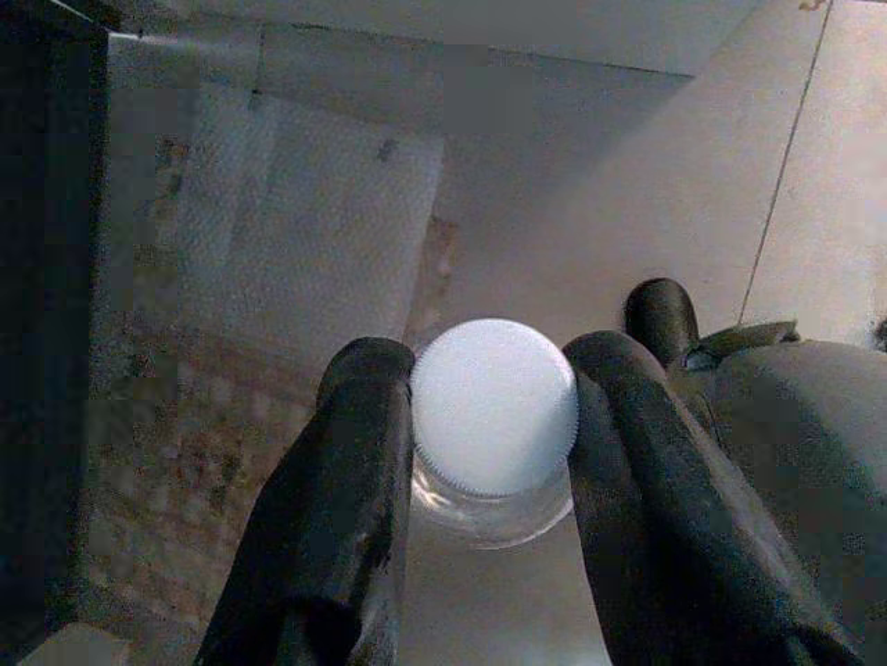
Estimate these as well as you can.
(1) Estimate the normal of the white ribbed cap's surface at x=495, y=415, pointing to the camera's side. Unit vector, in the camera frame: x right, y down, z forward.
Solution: x=0.03, y=-0.09, z=-1.00
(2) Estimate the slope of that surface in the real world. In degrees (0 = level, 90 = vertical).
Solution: 18 degrees
